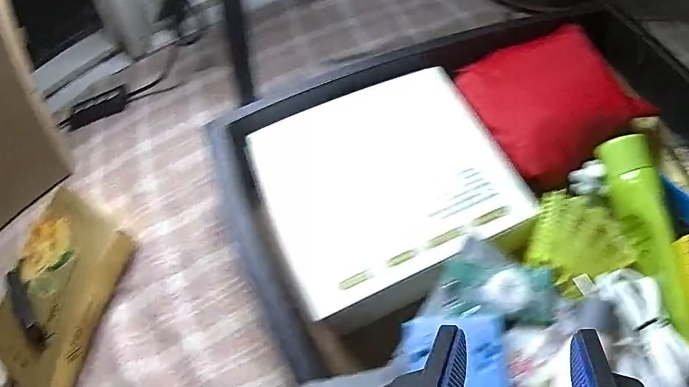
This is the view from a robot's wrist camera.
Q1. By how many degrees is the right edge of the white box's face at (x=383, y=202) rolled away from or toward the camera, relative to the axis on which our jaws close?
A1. 11 deg away.

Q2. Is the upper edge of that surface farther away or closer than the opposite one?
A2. Farther away.

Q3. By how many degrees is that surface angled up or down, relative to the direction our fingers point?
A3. 44 deg up.

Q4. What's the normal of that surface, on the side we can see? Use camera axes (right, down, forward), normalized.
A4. [-0.13, -0.51, -0.85]

